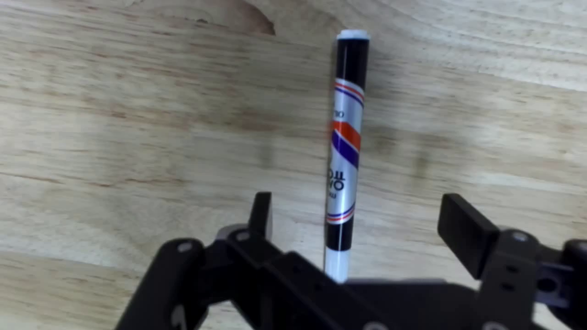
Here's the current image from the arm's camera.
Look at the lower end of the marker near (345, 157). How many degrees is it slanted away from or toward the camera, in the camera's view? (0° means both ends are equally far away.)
14 degrees away
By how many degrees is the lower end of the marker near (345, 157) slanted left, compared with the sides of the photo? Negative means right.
4
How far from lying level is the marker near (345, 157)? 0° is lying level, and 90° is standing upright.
1 degree
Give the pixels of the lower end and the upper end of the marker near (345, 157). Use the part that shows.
(336, 282) and (354, 29)
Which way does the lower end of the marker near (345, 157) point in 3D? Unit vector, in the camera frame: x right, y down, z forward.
x=-0.03, y=0.97, z=0.25
